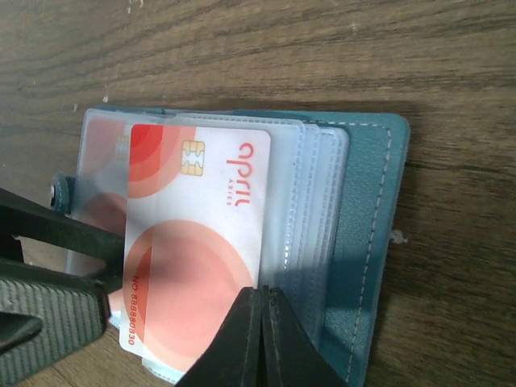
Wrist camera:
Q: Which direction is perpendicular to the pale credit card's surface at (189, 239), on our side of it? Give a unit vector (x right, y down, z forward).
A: (-0.41, 0.02, -0.91)
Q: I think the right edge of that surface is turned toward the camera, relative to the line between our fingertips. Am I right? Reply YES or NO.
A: YES
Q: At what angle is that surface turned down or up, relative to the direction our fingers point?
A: up by 24°
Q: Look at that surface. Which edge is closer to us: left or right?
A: right
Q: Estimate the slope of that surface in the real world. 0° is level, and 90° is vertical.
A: 10°
